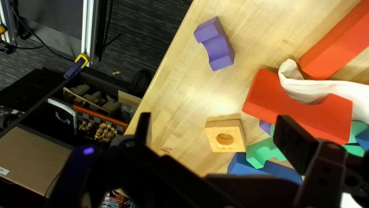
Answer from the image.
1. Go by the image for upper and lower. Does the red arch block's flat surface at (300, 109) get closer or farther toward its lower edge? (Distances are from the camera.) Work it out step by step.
Normal (right, down, forward): (0.05, -0.46, -0.89)
Result: closer
